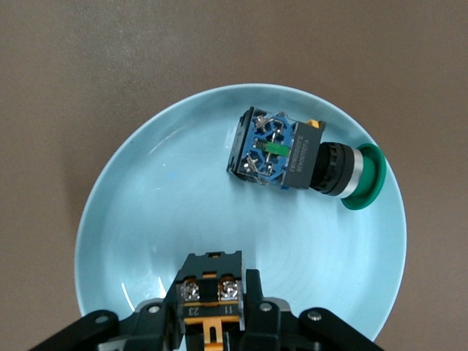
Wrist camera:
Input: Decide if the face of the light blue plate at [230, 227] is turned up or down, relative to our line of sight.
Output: down
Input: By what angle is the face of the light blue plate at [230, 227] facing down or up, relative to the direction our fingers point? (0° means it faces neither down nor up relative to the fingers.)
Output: down by 1 deg
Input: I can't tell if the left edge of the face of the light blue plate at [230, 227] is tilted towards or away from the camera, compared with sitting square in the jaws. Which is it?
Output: towards
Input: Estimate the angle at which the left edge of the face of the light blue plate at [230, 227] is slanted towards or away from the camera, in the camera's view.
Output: towards by 11 deg
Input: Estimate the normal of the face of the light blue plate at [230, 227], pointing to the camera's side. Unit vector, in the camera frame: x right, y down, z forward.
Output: (0.19, 0.08, -0.98)
